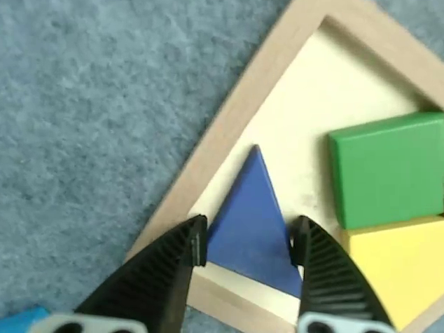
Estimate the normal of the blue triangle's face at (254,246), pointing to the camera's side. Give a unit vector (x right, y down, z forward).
x=-0.05, y=0.25, z=-0.97
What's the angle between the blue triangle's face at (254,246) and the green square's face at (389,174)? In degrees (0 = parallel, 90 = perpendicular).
9°.
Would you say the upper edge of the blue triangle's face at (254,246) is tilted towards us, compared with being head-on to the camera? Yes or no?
Yes.
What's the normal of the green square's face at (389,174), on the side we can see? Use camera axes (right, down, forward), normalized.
x=-0.02, y=0.39, z=-0.92
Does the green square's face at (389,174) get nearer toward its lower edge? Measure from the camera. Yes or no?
No.
